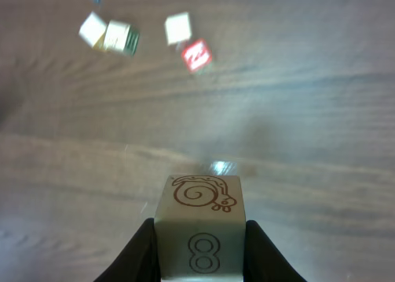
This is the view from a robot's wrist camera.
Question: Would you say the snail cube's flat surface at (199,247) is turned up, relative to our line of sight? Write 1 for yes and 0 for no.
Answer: 0

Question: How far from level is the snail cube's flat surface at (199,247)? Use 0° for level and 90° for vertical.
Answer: 17 degrees

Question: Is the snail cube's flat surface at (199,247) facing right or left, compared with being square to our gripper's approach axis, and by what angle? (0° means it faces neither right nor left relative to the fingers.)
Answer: 1 degree left

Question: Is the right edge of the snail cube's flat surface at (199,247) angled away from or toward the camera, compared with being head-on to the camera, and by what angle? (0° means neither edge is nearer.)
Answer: 4 degrees toward

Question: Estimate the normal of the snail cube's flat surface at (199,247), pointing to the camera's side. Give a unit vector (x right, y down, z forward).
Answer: x=-0.07, y=0.30, z=-0.95

